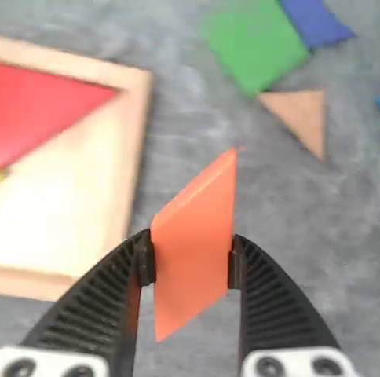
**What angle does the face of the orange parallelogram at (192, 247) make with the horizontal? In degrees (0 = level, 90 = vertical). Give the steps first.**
Normal (right, down, forward): x=-0.05, y=0.40, z=-0.92
Up: x=0.10, y=0.14, z=-0.99
Result: 17 degrees

